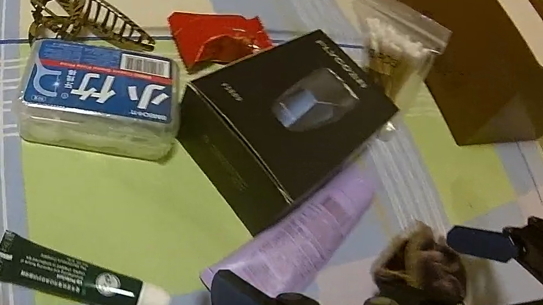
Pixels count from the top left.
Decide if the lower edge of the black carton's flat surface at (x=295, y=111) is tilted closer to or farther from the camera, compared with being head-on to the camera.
Closer to the camera
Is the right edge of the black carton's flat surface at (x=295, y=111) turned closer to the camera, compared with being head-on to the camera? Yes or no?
No
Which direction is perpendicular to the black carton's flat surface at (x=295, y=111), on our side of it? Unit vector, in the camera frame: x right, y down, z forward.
x=0.43, y=-0.53, z=-0.74
